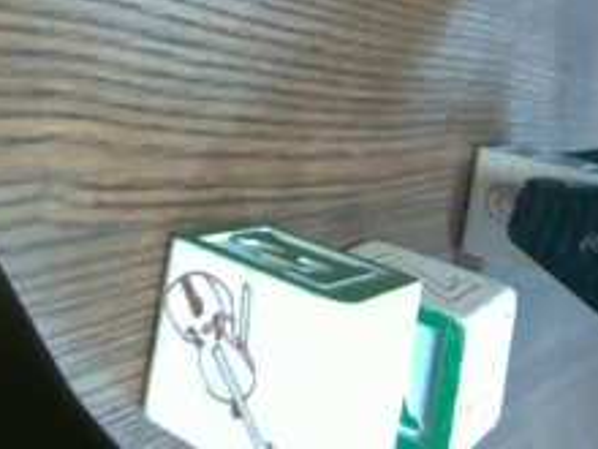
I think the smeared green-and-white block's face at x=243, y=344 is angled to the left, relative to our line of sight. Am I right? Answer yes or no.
yes
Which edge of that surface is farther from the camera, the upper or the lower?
the lower edge
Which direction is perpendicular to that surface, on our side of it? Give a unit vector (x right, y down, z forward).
(-0.41, 0.12, -0.90)
